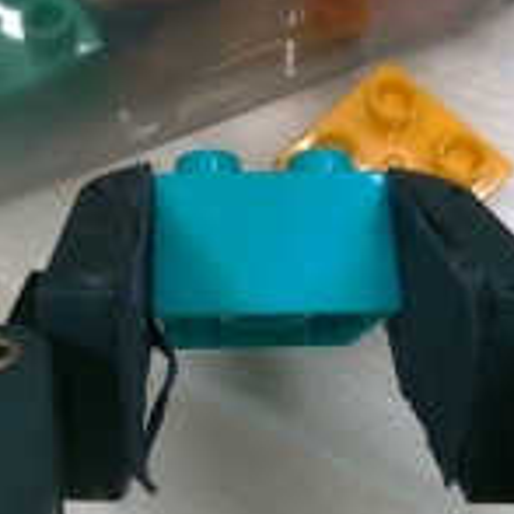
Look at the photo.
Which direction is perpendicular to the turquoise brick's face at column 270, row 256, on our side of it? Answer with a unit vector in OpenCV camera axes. [0.09, -0.28, -0.96]
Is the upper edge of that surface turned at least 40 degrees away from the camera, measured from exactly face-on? No
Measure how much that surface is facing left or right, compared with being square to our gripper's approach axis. Right by 1 degree
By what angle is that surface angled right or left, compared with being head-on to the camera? Right by 6 degrees
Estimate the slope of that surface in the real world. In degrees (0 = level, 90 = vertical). 3 degrees
